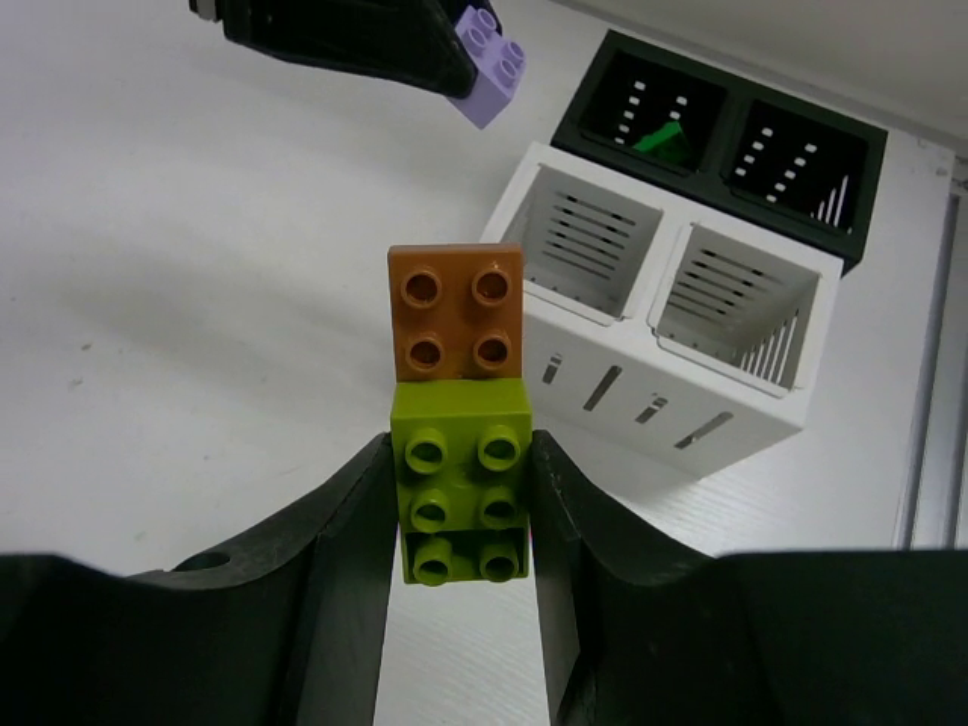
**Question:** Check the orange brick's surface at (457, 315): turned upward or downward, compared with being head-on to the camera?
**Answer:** Down.

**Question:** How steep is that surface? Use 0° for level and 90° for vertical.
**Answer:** 38 degrees.

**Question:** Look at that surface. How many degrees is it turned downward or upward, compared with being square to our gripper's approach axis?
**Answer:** 34 degrees up.

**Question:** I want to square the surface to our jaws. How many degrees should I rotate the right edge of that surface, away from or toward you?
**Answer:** Turn it 2 degrees toward me.

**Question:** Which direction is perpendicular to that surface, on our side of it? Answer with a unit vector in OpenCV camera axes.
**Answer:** [0.03, 0.27, -0.96]

